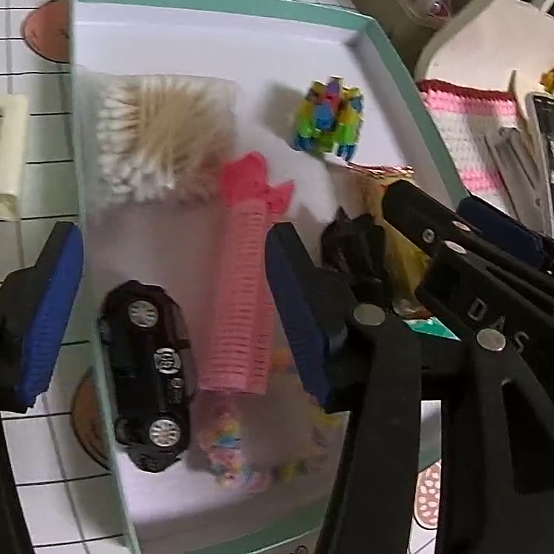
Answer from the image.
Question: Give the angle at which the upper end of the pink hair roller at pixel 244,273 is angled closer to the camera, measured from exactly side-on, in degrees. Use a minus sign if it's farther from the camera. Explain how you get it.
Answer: Ends: upper 251,152; lower 232,393
Axis, lower to upper (right, down, forward): x=0.02, y=-0.92, z=0.40
Result: -26

